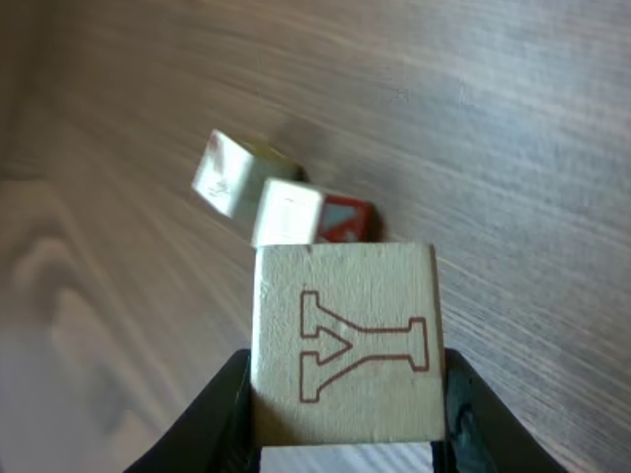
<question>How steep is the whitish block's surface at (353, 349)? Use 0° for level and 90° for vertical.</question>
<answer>43°</answer>
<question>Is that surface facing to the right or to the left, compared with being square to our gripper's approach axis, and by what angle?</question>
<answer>3° to the right</answer>
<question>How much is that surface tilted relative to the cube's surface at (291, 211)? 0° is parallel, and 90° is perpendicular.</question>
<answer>42°</answer>
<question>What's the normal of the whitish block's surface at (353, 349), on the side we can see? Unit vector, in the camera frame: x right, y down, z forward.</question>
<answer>[-0.03, -0.25, -0.97]</answer>
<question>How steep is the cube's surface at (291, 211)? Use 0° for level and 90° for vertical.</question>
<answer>0°</answer>
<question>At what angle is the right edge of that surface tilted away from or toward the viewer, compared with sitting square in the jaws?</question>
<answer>39° toward the viewer</answer>
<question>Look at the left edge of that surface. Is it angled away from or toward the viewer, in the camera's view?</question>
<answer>Away from the viewer</answer>
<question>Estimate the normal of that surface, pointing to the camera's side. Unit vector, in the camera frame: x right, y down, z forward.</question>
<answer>[-0.68, -0.05, -0.73]</answer>
